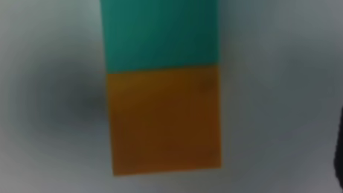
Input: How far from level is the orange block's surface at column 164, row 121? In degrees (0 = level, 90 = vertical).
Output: 2 degrees
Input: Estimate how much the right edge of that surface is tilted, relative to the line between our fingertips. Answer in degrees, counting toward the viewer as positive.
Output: -5
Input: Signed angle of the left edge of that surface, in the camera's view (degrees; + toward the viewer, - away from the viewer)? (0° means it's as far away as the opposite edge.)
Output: 10
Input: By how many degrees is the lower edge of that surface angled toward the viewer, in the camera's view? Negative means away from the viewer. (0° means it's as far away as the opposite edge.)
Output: -28
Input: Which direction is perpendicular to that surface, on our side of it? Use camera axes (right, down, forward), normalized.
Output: [0.17, 0.41, -0.90]
